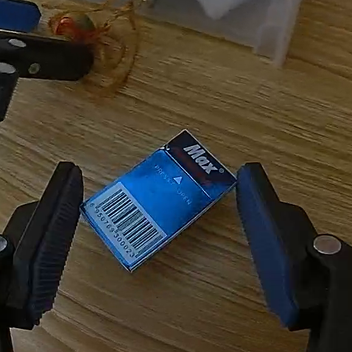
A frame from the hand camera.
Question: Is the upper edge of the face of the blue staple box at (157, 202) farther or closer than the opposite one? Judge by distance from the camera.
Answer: farther

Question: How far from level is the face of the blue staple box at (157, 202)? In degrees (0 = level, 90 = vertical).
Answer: 6°

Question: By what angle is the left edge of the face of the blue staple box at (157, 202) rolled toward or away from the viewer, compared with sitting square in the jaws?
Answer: 0°

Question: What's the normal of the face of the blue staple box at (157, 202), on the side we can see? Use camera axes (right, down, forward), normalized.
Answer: [0.05, -0.37, -0.93]

